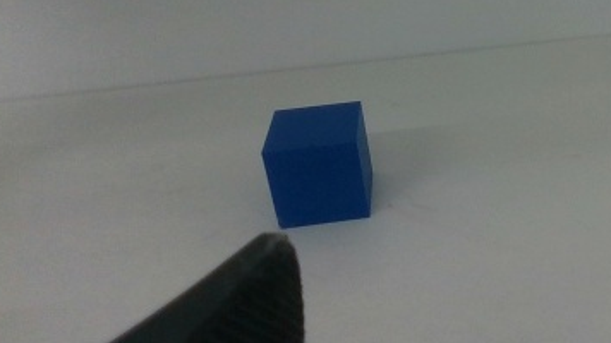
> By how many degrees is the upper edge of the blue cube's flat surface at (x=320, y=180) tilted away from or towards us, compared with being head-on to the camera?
33° towards us
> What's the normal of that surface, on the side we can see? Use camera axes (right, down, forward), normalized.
(-0.05, 0.54, -0.84)
